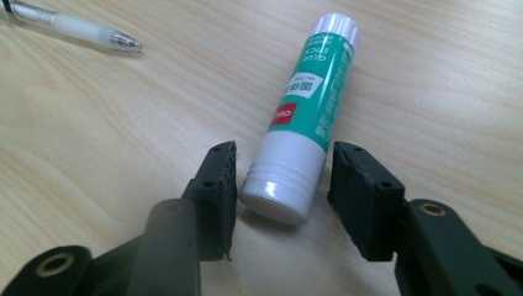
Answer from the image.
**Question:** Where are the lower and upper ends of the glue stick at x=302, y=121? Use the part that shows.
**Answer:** x=270, y=219 and x=338, y=14

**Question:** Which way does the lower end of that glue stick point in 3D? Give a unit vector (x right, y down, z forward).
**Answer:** x=-0.33, y=0.83, z=-0.44

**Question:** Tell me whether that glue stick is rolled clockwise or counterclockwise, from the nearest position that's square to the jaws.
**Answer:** CW.

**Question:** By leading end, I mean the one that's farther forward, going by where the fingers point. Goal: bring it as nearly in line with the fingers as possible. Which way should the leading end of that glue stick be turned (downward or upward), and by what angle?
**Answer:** Turn it 45 degrees down.

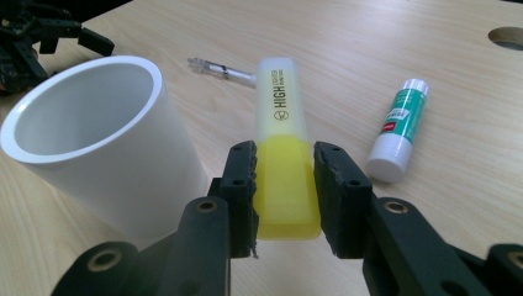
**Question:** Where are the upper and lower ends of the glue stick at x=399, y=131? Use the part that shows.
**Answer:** x=416, y=78 and x=382, y=180

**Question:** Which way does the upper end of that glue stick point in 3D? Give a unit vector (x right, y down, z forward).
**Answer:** x=0.49, y=-0.72, z=0.49

